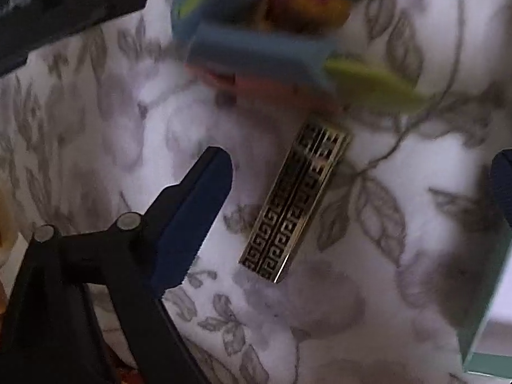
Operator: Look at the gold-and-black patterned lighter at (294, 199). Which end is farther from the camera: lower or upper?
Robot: lower
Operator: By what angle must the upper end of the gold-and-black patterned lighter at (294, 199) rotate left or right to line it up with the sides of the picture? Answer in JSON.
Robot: {"turn": "left", "degrees": 24}
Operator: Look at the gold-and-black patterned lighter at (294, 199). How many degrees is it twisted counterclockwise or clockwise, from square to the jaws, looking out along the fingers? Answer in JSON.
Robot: {"direction": "clockwise", "degrees": 25}
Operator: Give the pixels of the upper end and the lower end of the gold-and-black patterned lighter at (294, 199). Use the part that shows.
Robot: (328, 121) and (260, 276)
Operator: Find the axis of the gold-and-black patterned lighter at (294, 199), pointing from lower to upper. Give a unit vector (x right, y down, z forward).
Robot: [0.37, -0.87, -0.33]
